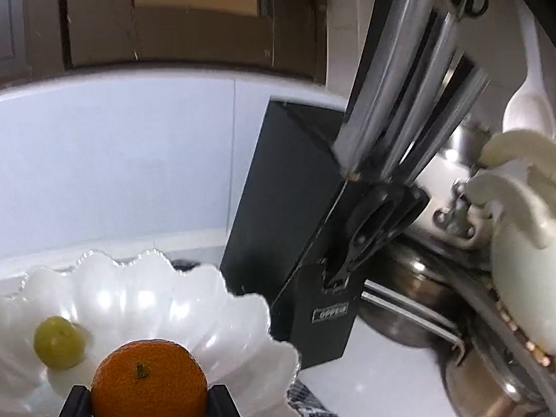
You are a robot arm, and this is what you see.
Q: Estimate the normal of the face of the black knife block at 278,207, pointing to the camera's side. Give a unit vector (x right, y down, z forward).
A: (-0.85, 0.04, -0.52)
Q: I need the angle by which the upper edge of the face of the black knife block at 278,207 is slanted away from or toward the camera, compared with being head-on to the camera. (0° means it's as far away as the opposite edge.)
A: 4° toward
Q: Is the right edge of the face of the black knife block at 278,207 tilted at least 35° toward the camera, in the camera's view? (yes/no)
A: yes
